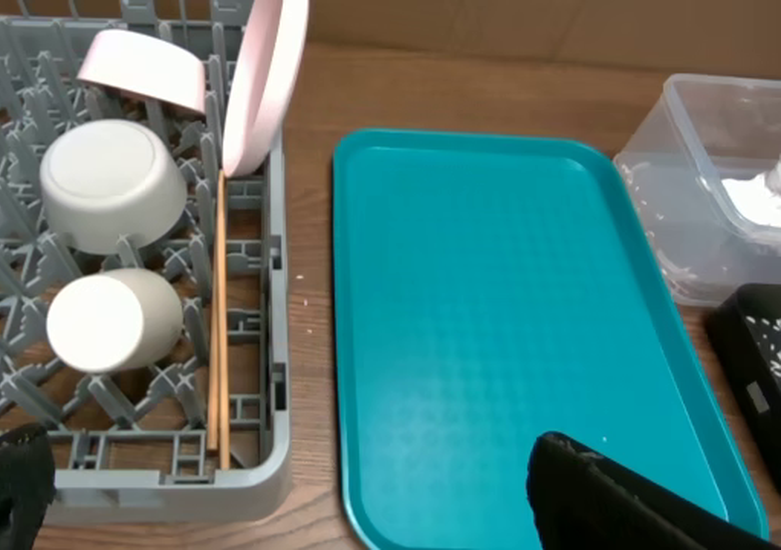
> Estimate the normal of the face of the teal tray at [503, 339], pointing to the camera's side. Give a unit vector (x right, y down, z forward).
x=0.21, y=-0.53, z=-0.82
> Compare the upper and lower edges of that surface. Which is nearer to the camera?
lower
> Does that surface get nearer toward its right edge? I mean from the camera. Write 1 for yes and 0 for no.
0
